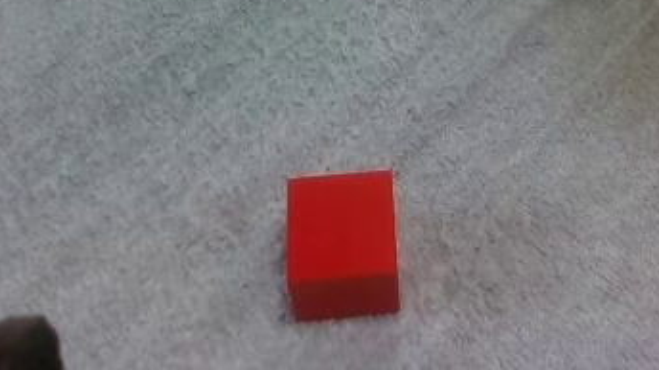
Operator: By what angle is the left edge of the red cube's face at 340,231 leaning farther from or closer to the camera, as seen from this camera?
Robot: 5 degrees farther
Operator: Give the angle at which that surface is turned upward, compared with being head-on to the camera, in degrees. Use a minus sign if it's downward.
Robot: 23
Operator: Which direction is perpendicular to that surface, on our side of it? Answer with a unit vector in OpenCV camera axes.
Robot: (-0.09, -0.43, -0.90)
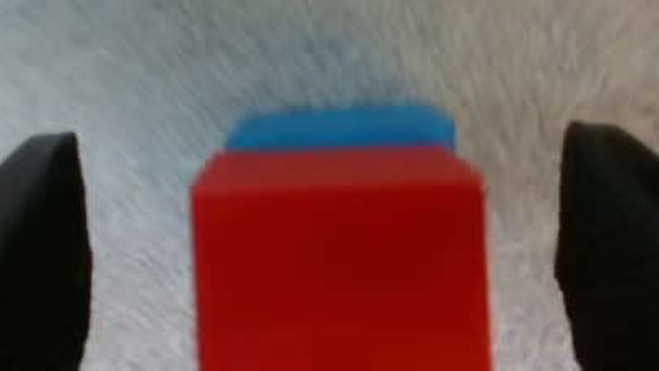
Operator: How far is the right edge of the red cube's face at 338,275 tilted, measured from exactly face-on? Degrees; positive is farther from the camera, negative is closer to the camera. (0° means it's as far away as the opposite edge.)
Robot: 3
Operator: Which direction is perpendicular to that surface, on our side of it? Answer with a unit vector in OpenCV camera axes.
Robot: (0.05, 0.10, -0.99)
